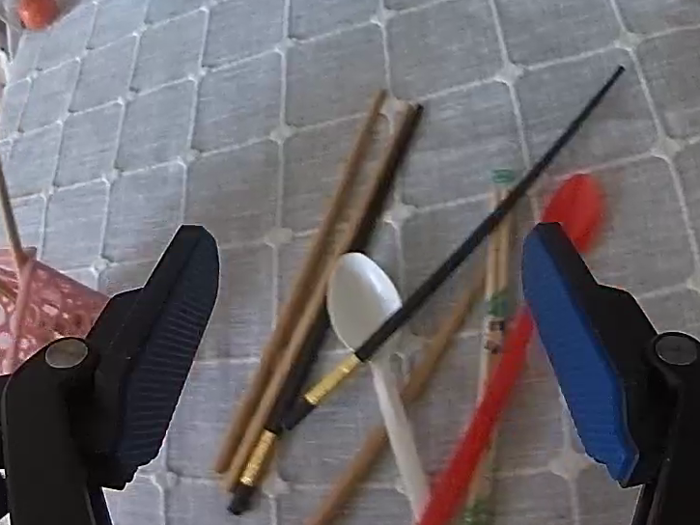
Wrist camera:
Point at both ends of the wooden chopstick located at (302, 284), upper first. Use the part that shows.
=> (385, 90) and (219, 474)
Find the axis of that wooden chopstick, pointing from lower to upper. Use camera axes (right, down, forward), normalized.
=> x=0.37, y=-0.91, z=0.17
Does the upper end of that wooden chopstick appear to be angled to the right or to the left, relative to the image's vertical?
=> right
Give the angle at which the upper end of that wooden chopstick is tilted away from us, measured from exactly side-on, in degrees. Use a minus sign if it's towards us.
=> 7
